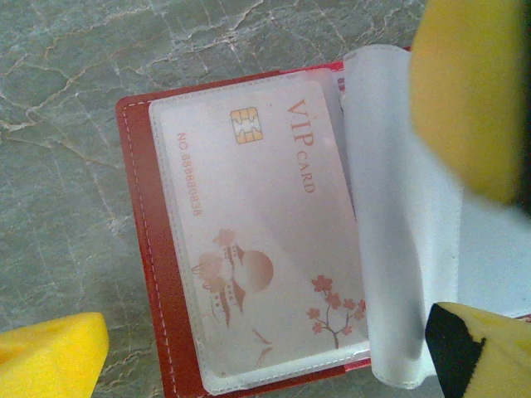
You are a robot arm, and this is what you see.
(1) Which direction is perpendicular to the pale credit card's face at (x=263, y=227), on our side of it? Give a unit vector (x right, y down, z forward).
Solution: (0.04, -0.09, -1.00)
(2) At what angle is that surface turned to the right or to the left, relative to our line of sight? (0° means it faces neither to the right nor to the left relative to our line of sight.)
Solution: 2 degrees to the right
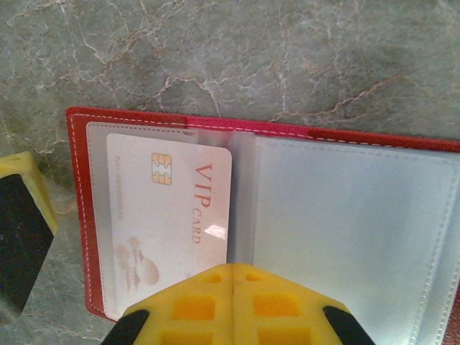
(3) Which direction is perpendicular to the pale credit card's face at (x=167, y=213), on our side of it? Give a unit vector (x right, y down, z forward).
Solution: (-0.40, 0.23, -0.89)
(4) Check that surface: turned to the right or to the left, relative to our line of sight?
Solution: To the left
